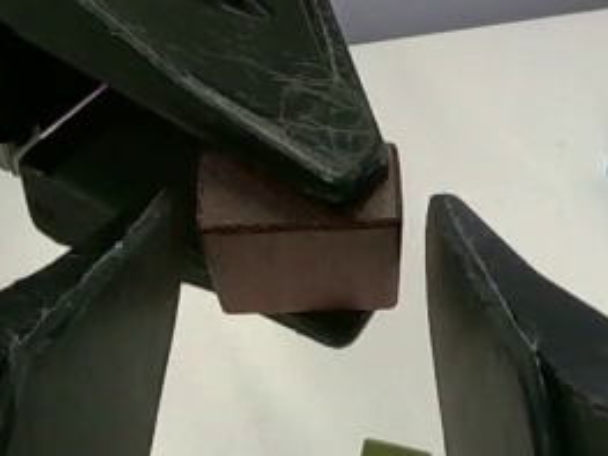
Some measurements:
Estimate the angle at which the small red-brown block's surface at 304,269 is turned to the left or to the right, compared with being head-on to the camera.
to the left by 3°

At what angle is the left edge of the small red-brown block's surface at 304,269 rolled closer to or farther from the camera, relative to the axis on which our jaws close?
0°

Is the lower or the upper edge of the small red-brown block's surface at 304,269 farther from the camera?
the lower edge

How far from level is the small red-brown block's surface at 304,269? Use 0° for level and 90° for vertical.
78°

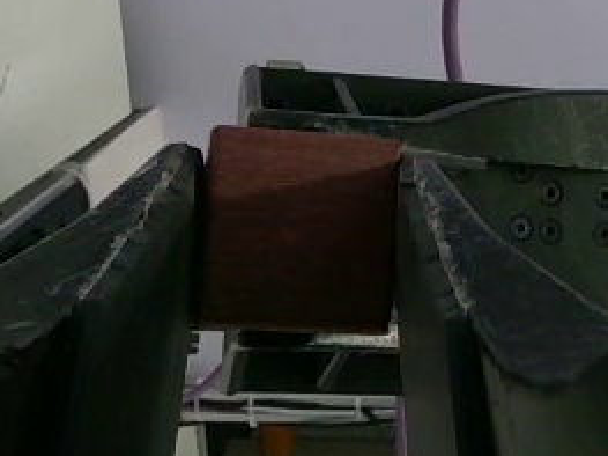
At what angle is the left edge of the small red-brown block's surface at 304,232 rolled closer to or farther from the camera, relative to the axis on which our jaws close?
closer to the camera by 3°

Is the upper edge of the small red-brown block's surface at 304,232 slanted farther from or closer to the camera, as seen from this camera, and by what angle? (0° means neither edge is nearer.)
closer to the camera by 2°

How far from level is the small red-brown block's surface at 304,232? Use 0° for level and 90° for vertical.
79°

